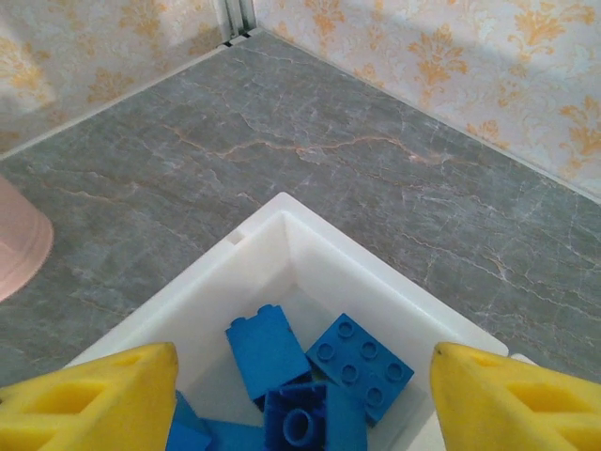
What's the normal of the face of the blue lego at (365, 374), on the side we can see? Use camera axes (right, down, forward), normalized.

(-0.11, -0.54, -0.83)

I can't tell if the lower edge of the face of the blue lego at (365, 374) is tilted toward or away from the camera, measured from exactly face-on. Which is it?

toward

